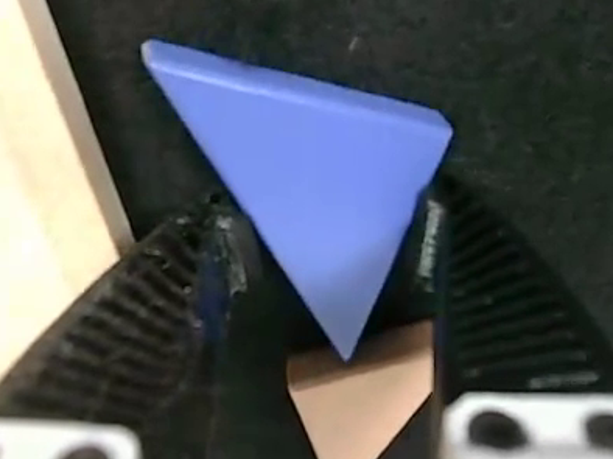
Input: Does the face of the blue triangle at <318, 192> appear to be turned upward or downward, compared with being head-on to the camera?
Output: down
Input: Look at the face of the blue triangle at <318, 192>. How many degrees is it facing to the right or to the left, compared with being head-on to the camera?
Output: right by 6°
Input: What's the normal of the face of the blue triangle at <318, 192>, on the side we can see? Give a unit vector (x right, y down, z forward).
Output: [0.07, 0.55, -0.83]
